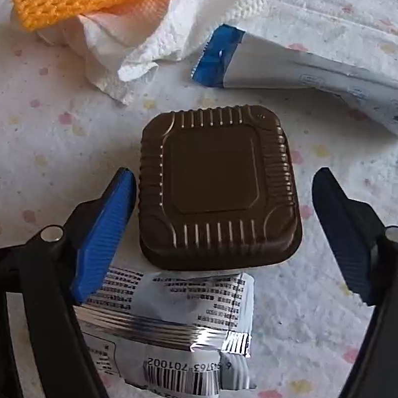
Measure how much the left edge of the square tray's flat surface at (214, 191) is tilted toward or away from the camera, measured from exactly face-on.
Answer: 4 deg away.
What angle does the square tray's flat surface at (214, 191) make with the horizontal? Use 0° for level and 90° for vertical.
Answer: 2 deg.
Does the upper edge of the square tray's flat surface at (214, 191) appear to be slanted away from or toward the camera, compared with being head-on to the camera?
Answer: Away.
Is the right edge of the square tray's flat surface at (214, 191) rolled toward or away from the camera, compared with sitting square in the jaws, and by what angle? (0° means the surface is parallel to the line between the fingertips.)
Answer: 3 deg toward.
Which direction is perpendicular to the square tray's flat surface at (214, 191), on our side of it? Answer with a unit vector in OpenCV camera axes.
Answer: [-0.11, -0.24, -0.96]
